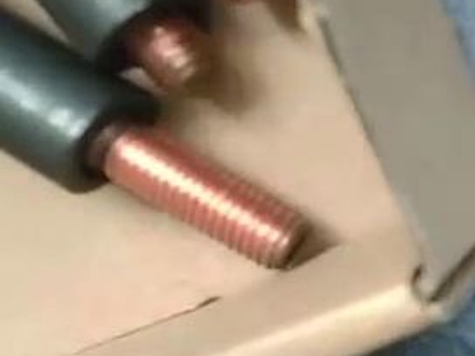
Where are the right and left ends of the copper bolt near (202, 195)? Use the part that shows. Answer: (297, 249) and (98, 135)
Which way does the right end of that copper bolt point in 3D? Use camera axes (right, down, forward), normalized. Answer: (0.82, 0.51, -0.24)
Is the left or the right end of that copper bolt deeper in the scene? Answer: left
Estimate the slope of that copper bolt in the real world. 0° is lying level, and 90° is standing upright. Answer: 5 degrees
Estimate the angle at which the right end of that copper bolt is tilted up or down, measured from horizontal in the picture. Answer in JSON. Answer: {"direction": "down", "degrees": 30}
